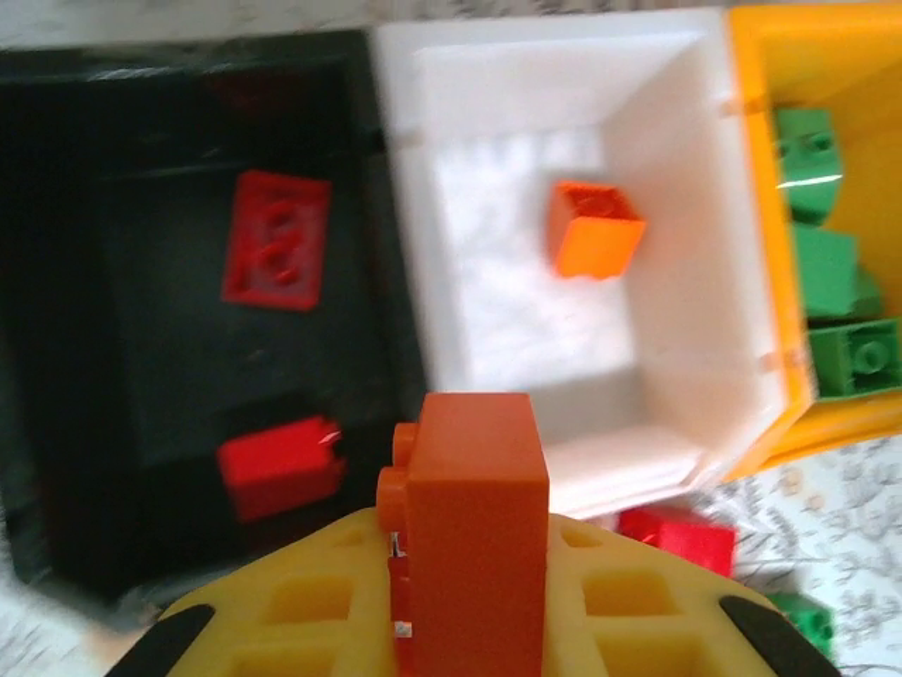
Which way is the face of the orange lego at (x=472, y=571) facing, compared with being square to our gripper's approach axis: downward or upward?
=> Up
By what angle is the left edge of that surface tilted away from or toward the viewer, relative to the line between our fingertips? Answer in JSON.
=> {"direction": "none", "degrees": 0}
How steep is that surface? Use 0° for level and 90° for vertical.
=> 18 degrees
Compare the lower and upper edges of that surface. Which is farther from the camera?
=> The lower edge
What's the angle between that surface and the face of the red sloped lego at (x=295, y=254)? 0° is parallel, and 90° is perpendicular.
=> 15 degrees
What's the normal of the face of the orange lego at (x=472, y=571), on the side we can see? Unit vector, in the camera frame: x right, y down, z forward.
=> x=-0.01, y=0.23, z=-0.97
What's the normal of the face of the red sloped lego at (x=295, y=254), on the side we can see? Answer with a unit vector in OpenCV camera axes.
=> x=0.18, y=0.05, z=-0.98
